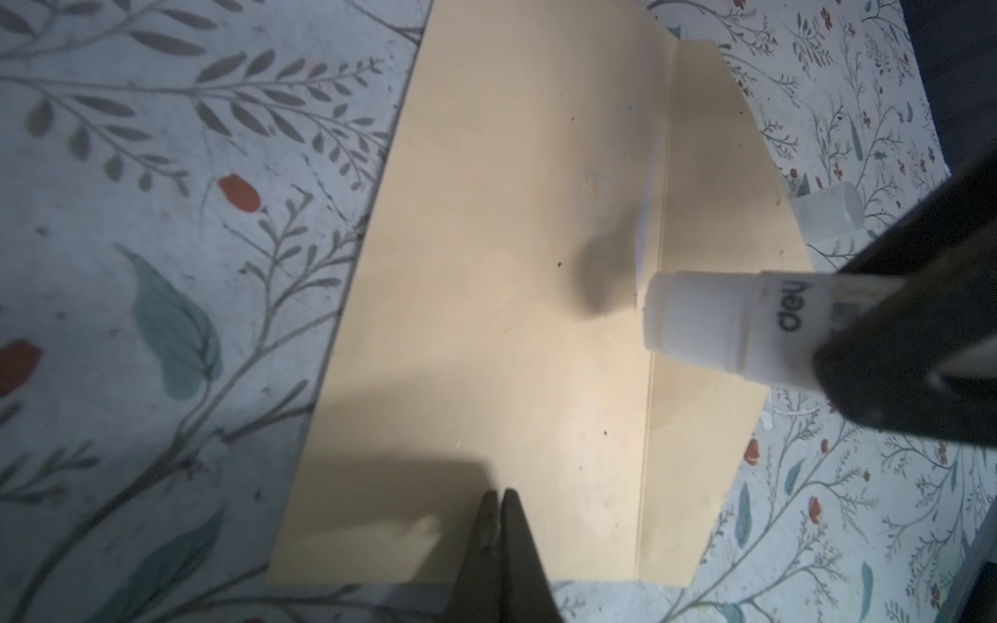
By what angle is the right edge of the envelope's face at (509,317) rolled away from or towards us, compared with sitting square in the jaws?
away by 25 degrees
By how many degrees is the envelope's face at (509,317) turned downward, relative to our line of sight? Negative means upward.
-7
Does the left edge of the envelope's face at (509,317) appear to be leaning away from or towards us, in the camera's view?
towards
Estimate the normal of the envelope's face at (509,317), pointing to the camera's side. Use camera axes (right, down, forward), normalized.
x=0.43, y=-0.13, z=-0.89
